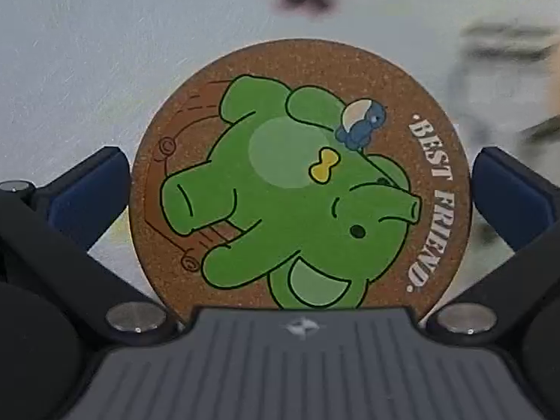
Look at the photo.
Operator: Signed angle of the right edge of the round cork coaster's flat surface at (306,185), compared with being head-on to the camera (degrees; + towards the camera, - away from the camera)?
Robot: -4
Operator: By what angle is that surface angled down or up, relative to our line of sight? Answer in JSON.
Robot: {"direction": "up", "degrees": 6}
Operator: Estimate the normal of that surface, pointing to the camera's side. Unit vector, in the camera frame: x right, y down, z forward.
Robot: (0.03, -0.07, -1.00)
